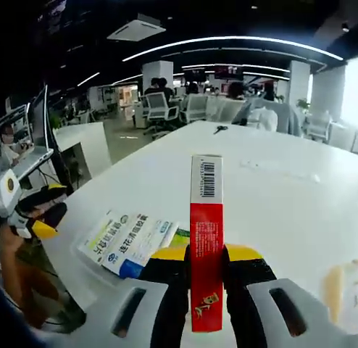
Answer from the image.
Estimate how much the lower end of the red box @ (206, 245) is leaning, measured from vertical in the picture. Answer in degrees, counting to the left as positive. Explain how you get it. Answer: Ends: lower (205, 332); upper (207, 154)
Result: 1
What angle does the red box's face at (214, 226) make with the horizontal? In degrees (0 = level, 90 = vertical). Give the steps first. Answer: Normal (right, down, forward): [-0.06, -0.31, -0.95]
Up: [-0.08, -0.86, -0.51]
Result: 41°
